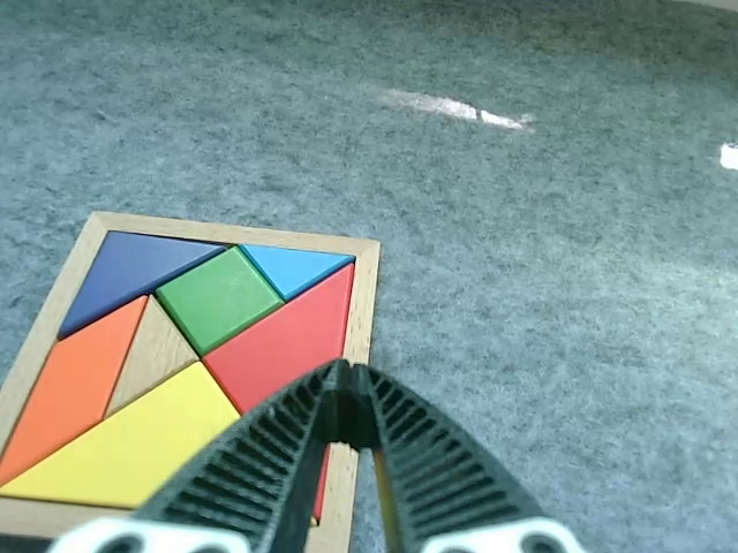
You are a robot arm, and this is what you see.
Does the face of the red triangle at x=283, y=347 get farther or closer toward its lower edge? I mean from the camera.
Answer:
closer
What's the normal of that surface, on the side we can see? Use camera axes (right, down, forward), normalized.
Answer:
(0.06, -0.56, -0.83)
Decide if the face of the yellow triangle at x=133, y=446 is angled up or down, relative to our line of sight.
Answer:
up
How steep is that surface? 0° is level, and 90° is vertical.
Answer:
1 degree
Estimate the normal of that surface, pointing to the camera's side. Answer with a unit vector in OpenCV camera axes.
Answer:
(0.06, -0.57, -0.82)
